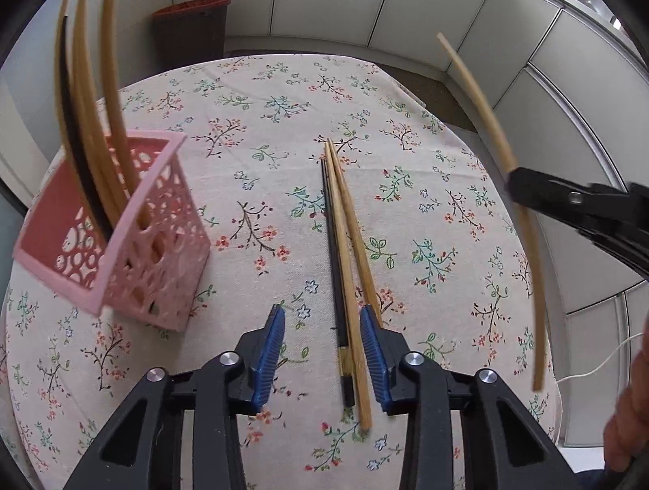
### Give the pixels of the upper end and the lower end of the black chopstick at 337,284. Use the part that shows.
323,160 and 349,407

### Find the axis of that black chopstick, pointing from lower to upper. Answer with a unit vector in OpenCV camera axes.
[-0.09, -0.91, 0.41]

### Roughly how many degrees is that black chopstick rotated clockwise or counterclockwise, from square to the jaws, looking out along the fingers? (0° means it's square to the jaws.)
counterclockwise by 7°

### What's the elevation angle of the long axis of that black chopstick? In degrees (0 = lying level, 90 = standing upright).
1°

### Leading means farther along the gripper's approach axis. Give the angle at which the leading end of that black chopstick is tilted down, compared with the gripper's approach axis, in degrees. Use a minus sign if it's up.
-52

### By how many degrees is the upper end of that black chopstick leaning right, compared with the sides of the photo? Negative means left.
-6

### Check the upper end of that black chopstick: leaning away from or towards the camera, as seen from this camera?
away from the camera

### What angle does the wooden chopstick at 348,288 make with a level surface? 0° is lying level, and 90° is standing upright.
0°

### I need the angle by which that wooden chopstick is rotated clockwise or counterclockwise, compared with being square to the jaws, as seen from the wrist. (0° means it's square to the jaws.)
counterclockwise by 8°

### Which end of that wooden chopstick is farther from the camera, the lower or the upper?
the upper end

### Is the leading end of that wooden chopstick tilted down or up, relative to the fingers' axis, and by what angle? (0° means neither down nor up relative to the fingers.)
up by 53°

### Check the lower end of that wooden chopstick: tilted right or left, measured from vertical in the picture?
right

